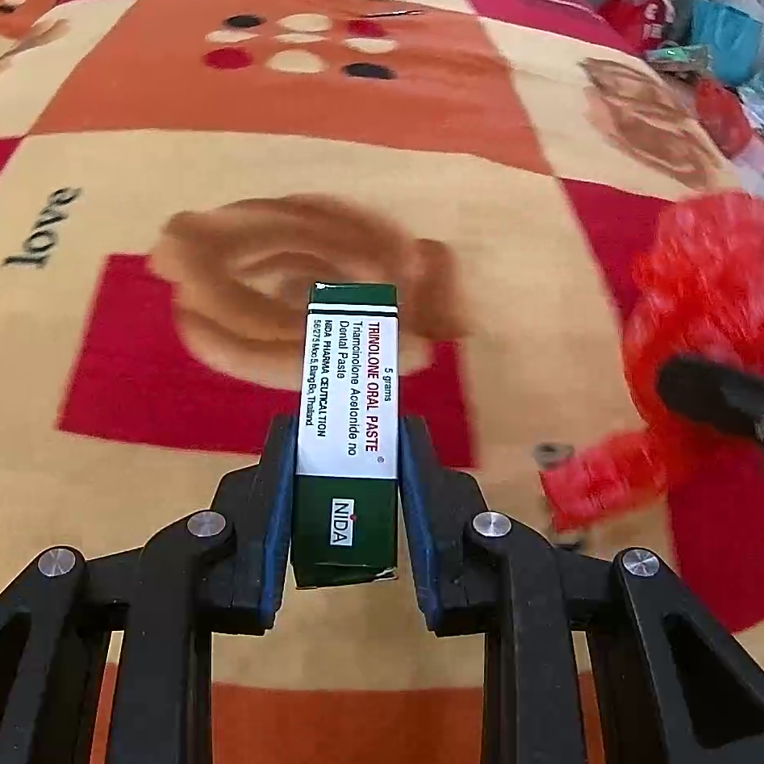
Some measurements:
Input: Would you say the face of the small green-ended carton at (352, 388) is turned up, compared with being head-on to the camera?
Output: yes
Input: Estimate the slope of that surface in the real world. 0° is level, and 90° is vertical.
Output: 7°
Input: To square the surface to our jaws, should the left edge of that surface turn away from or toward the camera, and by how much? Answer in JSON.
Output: {"turn": "toward", "degrees": 2}
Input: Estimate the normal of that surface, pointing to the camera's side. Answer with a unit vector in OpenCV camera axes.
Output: x=0.05, y=-0.39, z=-0.92
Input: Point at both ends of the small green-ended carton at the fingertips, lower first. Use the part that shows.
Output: (345, 590) and (350, 282)
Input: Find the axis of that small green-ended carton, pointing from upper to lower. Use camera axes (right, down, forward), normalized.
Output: x=0.01, y=0.94, z=-0.34
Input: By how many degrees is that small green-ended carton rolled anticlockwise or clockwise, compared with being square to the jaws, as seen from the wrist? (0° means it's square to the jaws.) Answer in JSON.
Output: {"direction": "clockwise", "degrees": 1}
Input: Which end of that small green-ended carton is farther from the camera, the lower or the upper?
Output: upper
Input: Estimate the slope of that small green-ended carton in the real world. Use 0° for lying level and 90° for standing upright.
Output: 6°
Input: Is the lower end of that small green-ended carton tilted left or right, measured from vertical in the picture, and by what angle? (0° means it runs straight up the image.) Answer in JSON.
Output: {"direction": "left", "degrees": 1}
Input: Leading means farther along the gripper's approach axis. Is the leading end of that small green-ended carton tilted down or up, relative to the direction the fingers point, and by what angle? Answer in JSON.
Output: {"direction": "up", "degrees": 47}
